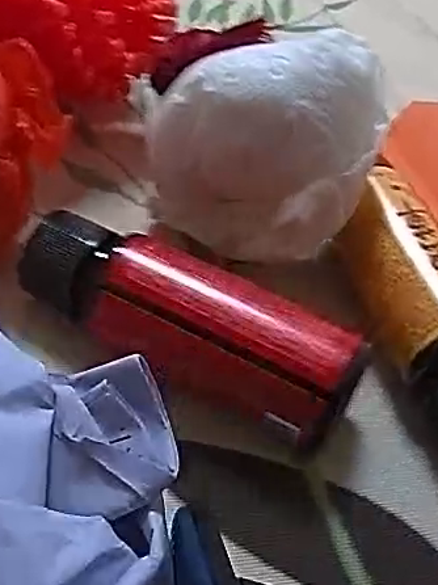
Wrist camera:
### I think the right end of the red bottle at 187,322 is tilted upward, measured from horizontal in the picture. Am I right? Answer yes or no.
No

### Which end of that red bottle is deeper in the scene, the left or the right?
Left

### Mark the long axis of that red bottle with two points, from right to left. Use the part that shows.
348,404 and 25,242

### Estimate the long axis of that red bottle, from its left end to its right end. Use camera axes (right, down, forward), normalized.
[0.87, 0.42, -0.26]

